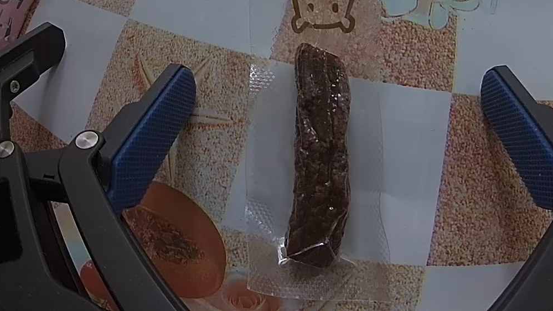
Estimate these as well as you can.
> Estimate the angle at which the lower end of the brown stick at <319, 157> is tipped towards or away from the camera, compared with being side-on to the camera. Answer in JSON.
{"direction": "towards", "degrees": 5}
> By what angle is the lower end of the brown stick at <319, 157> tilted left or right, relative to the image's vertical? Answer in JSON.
{"direction": "left", "degrees": 3}
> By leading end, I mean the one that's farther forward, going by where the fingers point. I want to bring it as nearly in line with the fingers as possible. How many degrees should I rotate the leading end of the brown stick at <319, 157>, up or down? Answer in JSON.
{"turn": "down", "degrees": 39}
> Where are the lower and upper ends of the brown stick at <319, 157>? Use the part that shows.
<314, 267> and <325, 44>
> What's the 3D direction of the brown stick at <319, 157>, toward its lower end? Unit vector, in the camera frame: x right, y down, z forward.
(-0.10, 0.99, -0.07)
